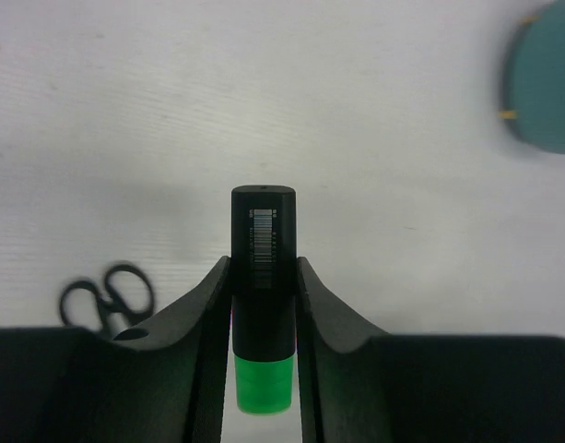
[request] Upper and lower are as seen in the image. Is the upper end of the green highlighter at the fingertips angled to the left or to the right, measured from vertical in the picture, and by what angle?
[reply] 1° to the left.
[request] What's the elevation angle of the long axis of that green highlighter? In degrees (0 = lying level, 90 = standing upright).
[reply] 6°.
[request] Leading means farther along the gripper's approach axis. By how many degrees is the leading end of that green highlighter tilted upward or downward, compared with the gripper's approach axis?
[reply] 60° upward.
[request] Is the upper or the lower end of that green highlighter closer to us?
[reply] The upper end.
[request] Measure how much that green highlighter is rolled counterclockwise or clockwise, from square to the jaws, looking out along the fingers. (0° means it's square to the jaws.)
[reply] 0°.
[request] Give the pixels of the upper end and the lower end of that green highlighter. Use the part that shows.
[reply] x=261, y=186 and x=264, y=414
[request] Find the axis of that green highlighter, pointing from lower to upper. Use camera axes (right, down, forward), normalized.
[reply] [0.01, -0.95, -0.31]
